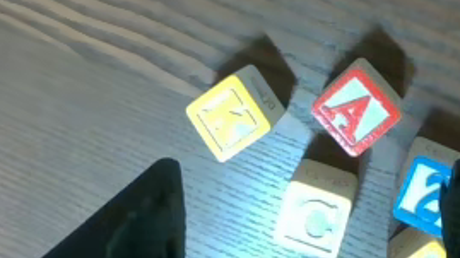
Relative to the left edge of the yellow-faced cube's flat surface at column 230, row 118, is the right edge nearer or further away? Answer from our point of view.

Nearer

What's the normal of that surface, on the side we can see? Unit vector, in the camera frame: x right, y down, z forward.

(-0.28, 0.26, -0.93)

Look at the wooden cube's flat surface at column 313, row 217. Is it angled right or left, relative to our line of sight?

Left

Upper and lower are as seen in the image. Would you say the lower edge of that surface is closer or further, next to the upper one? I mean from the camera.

Further

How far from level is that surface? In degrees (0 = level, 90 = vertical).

1°

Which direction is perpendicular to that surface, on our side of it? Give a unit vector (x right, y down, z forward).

(-0.30, 0.28, -0.91)

